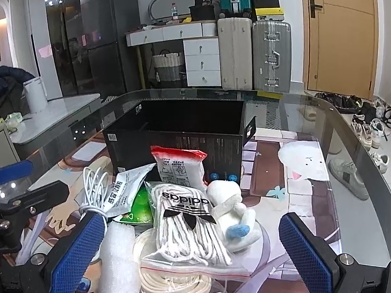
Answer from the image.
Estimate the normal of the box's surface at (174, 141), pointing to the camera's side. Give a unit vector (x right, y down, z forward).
x=-0.24, y=0.48, z=-0.84
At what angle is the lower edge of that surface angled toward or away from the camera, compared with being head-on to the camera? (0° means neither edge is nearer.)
away by 29°
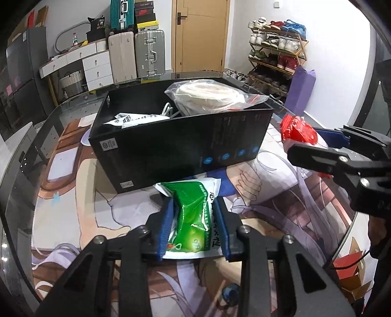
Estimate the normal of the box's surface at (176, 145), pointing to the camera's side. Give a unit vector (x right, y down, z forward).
x=0.35, y=0.67, z=-0.65
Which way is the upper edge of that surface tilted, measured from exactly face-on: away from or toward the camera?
toward
